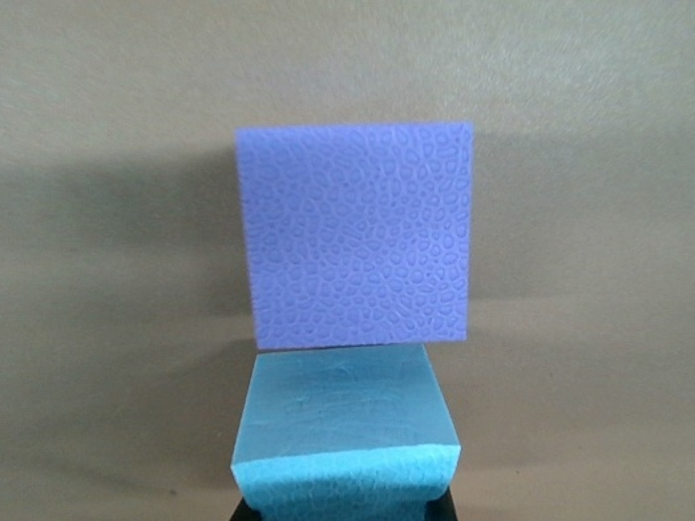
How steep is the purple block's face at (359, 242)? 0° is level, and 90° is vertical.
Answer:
1 degree
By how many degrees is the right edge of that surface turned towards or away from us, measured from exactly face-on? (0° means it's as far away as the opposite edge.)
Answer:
Away from us by 1 degree
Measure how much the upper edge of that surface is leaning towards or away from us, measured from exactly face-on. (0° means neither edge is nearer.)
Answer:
Towards us by 11 degrees
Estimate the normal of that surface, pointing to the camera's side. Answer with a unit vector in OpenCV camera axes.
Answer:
x=-0.01, y=0.22, z=-0.97
